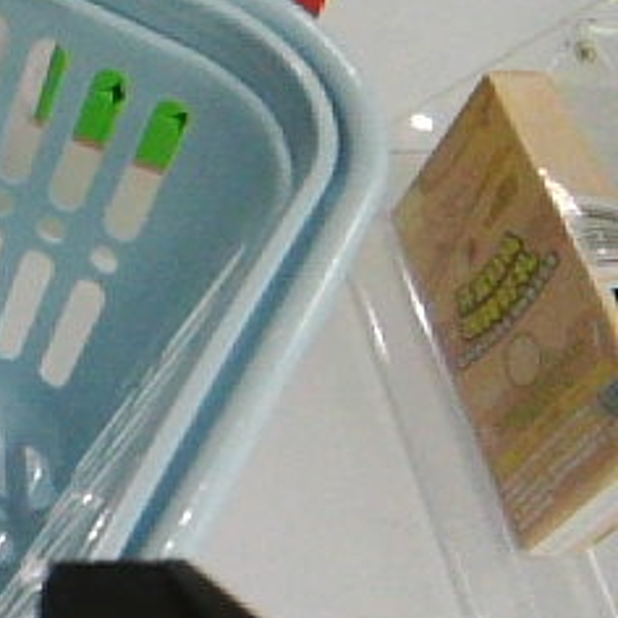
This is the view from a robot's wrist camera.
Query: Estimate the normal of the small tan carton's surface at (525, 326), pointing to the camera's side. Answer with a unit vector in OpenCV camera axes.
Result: x=-0.89, y=-0.04, z=-0.45
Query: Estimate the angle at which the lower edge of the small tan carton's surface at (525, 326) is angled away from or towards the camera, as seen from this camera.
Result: towards by 3 degrees
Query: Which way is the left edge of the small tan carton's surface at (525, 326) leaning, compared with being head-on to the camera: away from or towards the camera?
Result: away
